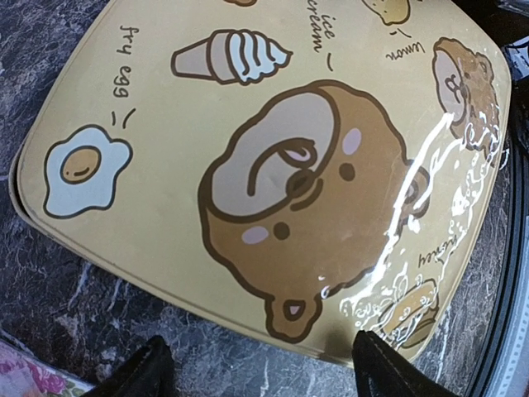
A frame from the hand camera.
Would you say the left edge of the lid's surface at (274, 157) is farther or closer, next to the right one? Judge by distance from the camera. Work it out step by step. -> Normal (right, down, forward): (0.19, -0.05, -0.98)
Result: closer
